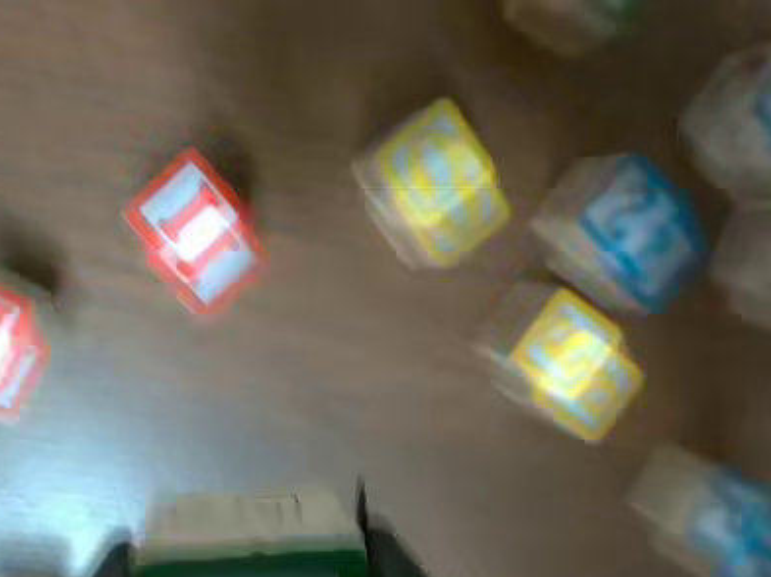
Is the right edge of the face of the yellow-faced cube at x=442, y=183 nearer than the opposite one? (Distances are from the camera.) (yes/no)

no

